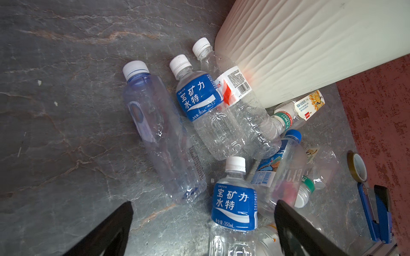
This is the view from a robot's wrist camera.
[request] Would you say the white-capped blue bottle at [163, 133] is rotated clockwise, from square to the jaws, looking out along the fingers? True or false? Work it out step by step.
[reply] Ends: upper [132, 61]; lower [192, 200]
Axis, lower to upper (right, down, forward): x=-0.44, y=-0.90, z=0.07
Fingers: x=-0.02, y=-0.45, z=0.89
Result: false
